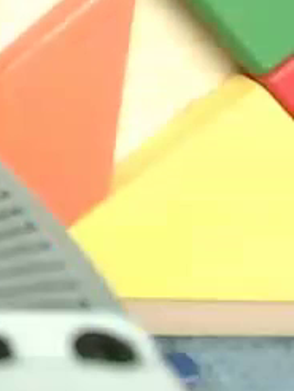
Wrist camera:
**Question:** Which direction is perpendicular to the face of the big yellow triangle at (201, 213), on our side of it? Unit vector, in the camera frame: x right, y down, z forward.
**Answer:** (0.33, 0.48, -0.81)

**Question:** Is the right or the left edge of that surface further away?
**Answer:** The right edge

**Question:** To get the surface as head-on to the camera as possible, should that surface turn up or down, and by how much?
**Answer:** Turn it 32 degrees up

